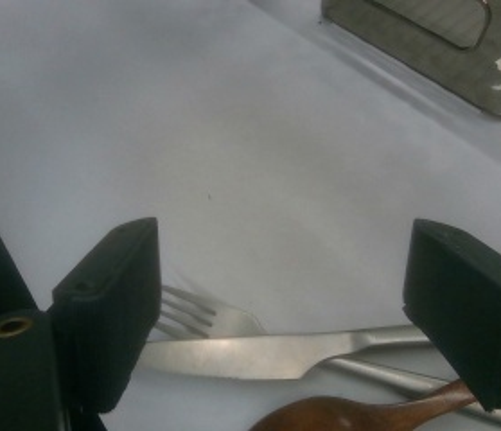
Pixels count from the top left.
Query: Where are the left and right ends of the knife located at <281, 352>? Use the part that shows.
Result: <139, 367> and <428, 335>
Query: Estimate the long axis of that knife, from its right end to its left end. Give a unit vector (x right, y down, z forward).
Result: [-0.99, 0.12, 0.00]
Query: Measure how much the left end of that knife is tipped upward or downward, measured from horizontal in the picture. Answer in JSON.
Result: {"direction": "down", "degrees": 6}
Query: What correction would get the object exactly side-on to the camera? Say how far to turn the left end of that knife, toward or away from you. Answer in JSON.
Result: {"turn": "away", "degrees": 2}
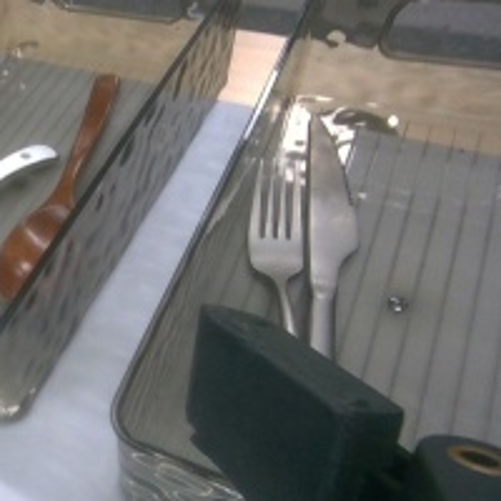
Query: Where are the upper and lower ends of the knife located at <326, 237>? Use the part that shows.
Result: <328, 114> and <324, 356>
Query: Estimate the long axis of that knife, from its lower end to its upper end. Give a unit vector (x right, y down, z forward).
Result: [0.05, -0.79, 0.62]
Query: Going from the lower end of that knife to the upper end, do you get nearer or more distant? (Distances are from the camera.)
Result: more distant
